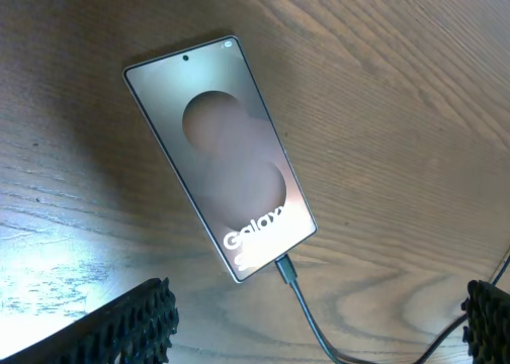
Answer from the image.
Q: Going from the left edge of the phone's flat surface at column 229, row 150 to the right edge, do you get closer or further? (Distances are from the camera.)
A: further
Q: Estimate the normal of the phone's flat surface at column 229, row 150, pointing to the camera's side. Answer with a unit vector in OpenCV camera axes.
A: x=0.35, y=0.07, z=-0.94
